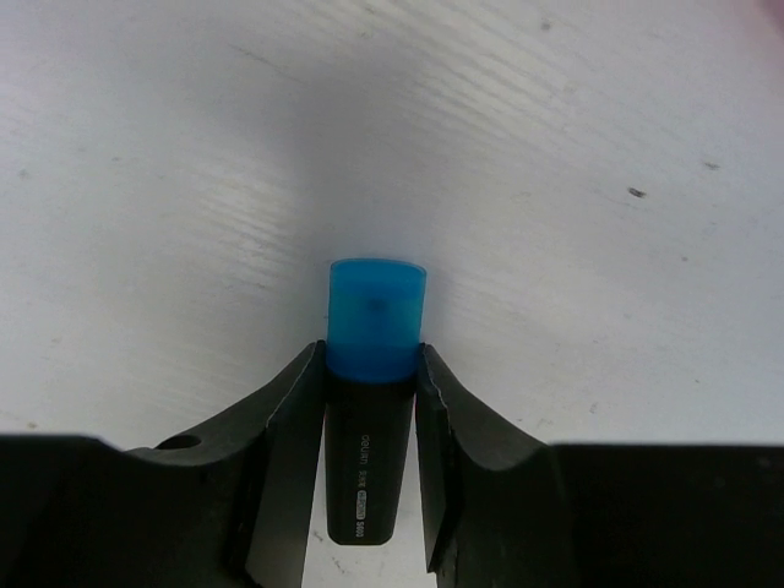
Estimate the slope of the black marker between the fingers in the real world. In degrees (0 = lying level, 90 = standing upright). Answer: 4 degrees
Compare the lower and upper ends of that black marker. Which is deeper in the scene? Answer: lower
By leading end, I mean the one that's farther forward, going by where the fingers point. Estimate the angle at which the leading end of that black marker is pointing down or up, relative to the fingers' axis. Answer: 60 degrees up
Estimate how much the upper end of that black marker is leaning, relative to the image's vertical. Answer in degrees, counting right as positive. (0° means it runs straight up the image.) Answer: 5
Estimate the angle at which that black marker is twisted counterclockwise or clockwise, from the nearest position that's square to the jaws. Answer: 5 degrees clockwise
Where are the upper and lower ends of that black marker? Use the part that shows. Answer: (382, 259) and (359, 545)
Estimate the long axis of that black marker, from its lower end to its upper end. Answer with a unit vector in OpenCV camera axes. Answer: (0.09, -0.94, -0.33)
